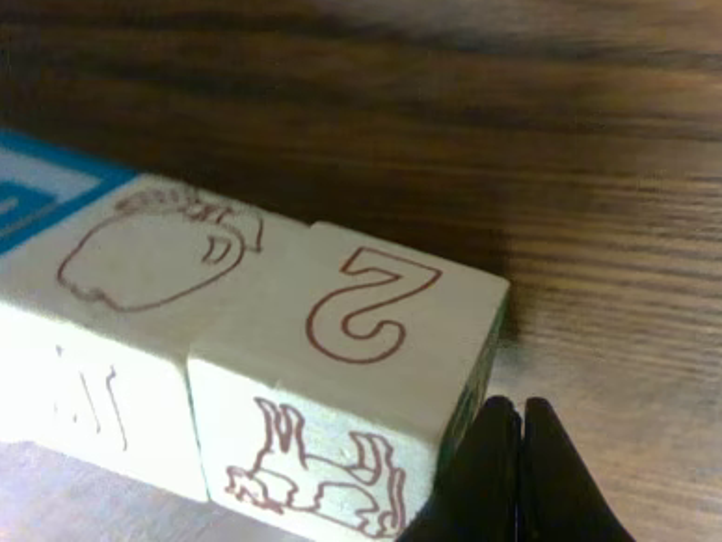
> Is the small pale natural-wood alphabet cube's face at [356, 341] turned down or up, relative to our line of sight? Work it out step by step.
Normal (right, down, forward): x=-0.03, y=-0.70, z=-0.72
Result: Up.
